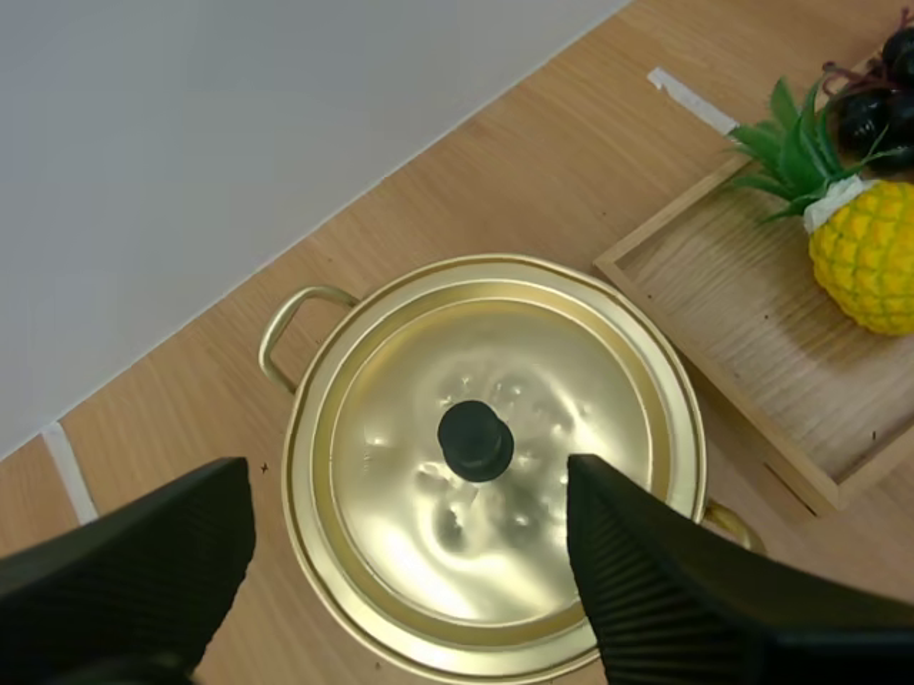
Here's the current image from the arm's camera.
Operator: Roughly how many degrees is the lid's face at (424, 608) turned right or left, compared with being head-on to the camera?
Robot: Left by 16 degrees.
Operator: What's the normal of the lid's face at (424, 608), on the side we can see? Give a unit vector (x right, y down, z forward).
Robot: x=-0.23, y=-0.33, z=-0.92
